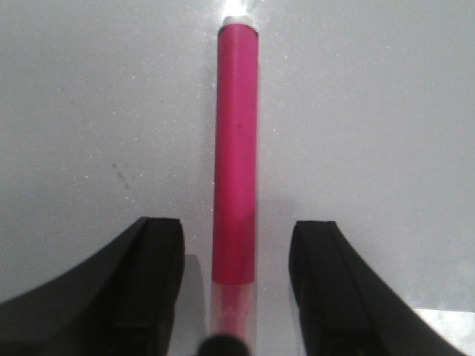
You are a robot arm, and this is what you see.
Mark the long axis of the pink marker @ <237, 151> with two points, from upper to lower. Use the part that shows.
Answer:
<240, 16> and <233, 284>
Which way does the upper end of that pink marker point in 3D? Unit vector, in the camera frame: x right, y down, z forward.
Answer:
(0.03, -1.00, 0.06)
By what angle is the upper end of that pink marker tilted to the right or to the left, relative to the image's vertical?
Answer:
Right by 2 degrees
